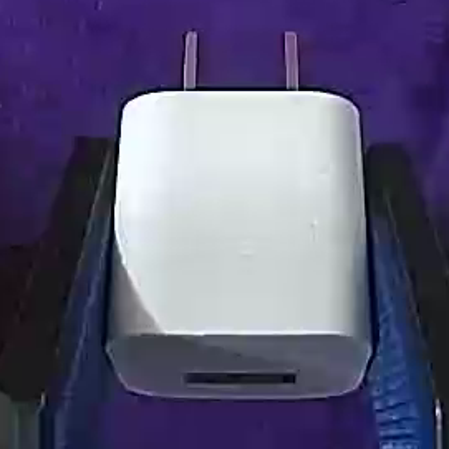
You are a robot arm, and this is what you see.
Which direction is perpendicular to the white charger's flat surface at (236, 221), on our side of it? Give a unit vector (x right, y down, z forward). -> (-0.05, -0.22, -0.97)
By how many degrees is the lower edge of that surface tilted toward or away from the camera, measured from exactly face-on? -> Toward the camera by 13 deg
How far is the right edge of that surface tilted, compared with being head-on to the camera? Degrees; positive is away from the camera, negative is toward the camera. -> -2
